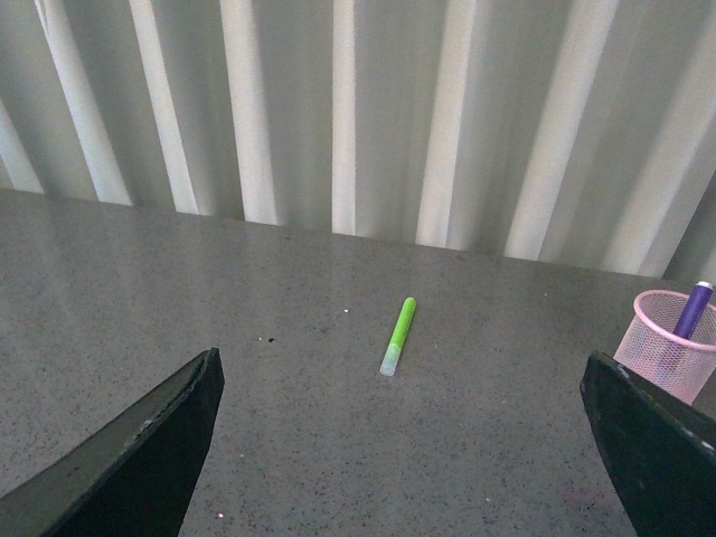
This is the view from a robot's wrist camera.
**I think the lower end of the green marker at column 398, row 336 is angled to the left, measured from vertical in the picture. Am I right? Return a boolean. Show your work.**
Ends: lower column 385, row 375; upper column 412, row 298
Result: True

